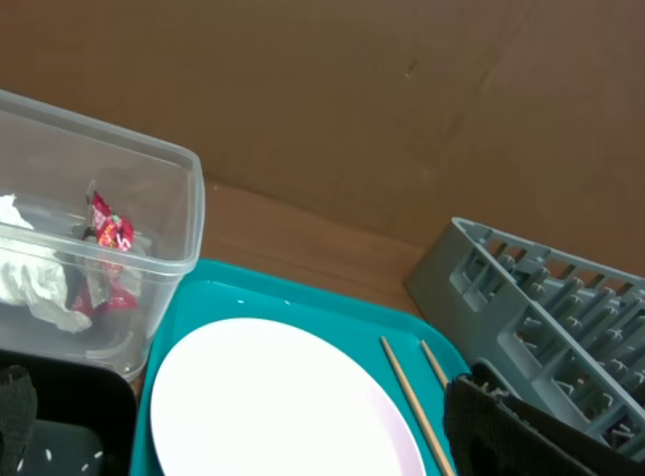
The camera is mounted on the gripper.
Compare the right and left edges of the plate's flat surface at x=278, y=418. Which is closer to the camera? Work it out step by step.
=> Normal (right, down, forward): [0.44, -0.80, -0.42]
Result: the left edge
